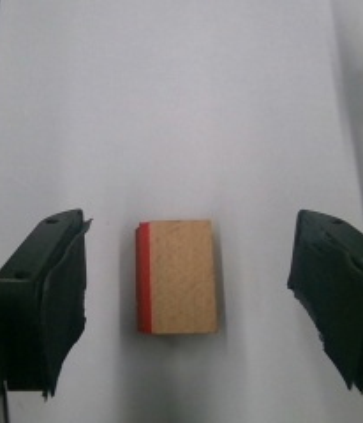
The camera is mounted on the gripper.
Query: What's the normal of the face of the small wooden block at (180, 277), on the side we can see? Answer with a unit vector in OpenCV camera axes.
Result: (0.06, -0.25, -0.97)
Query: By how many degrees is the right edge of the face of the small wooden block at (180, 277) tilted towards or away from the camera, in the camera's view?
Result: Away by 3 degrees
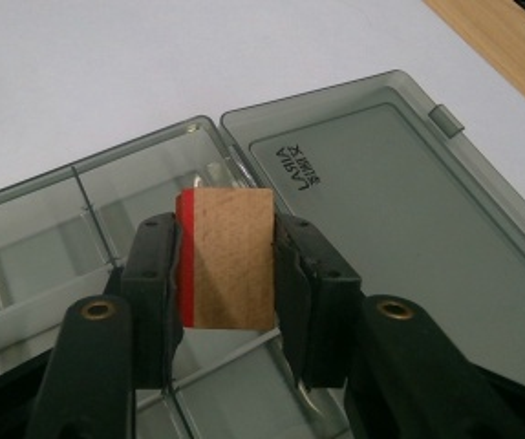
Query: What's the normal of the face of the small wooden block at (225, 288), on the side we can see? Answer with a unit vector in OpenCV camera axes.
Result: (0.18, 0.05, -0.98)
